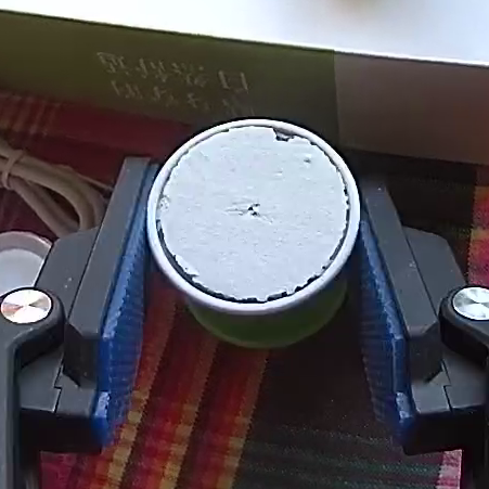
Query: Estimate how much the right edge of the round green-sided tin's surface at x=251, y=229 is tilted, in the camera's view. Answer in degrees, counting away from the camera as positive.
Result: -5
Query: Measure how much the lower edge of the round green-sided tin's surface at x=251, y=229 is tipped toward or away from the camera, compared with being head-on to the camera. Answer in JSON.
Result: {"direction": "toward", "degrees": 22}
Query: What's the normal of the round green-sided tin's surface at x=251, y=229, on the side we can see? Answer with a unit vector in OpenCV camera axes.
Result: x=-0.08, y=-0.36, z=-0.93
